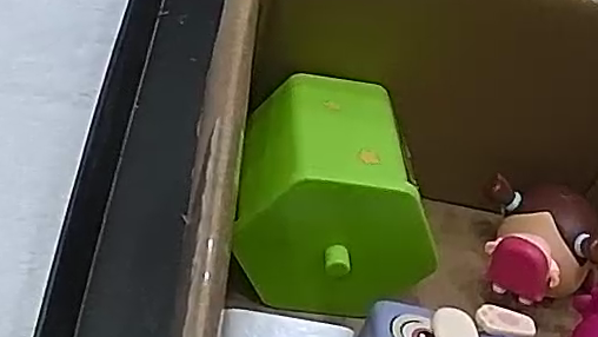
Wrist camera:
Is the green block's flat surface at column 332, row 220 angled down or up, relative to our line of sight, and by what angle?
30 degrees down.
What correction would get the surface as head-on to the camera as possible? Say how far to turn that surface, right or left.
Turn it 7 degrees left.
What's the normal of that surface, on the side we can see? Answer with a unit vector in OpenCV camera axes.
x=0.08, y=0.45, z=-0.89
